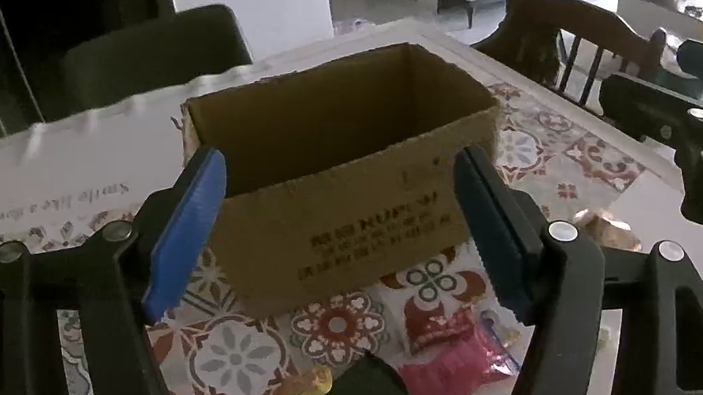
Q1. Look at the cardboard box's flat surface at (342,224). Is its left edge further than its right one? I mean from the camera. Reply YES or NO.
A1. NO

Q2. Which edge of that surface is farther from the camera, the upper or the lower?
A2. the lower edge

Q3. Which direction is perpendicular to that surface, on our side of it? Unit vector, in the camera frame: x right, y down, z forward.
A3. (0.37, 0.65, -0.66)

